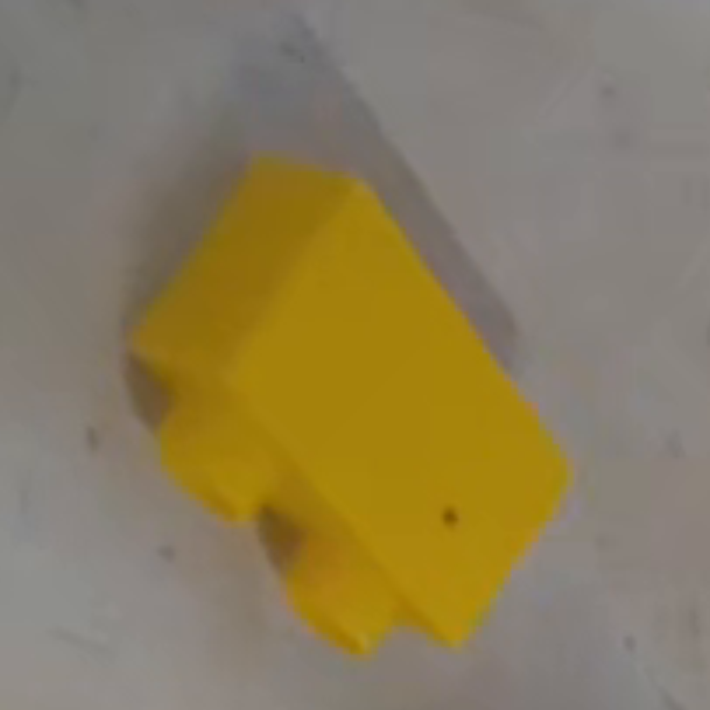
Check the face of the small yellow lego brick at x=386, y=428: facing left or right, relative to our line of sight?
Right

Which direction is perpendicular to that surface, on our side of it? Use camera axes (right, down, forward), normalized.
(0.53, 0.10, -0.84)

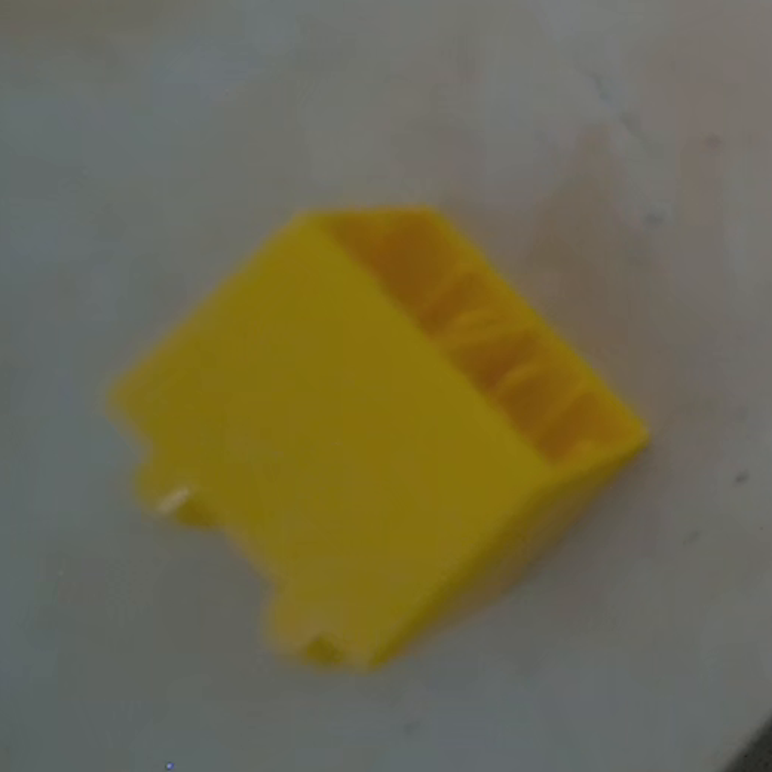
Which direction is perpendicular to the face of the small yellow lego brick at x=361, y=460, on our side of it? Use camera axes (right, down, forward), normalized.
(-0.53, 0.08, -0.84)

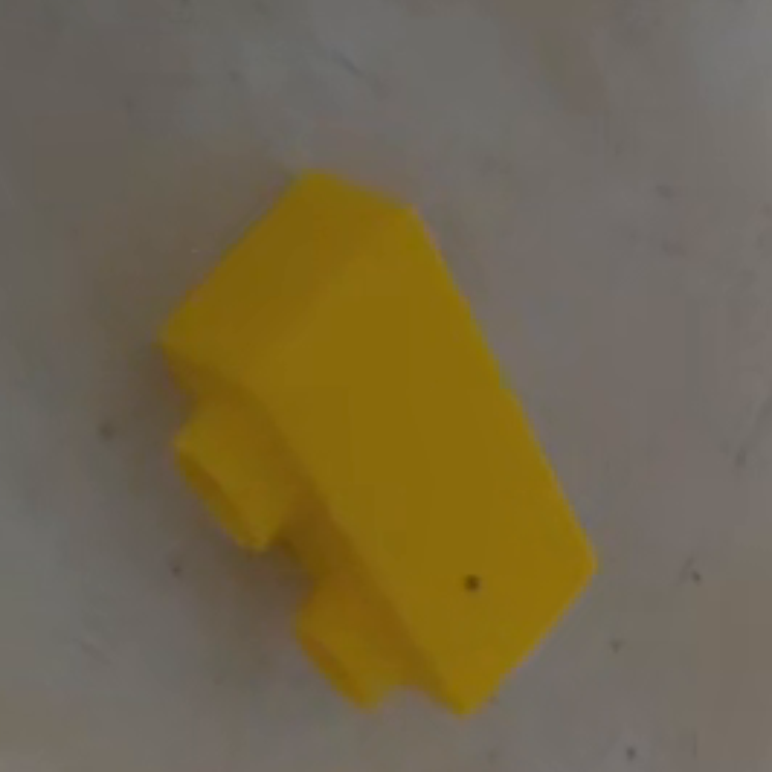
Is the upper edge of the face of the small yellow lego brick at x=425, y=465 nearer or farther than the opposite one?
Nearer

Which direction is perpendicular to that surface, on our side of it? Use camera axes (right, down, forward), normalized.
(0.50, 0.14, -0.85)

